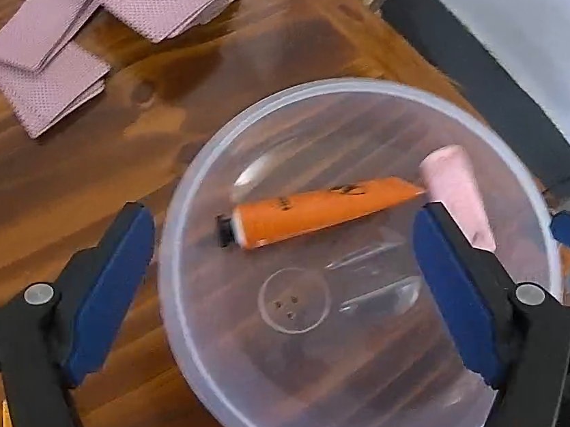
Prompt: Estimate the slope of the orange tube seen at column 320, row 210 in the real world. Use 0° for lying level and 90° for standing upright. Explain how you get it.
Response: Ends: right column 421, row 182; left column 218, row 233
Axis, left to right (right, down, forward): (0.91, -0.21, 0.36)
Up: (0.13, -0.33, -0.93)
Result: 8°

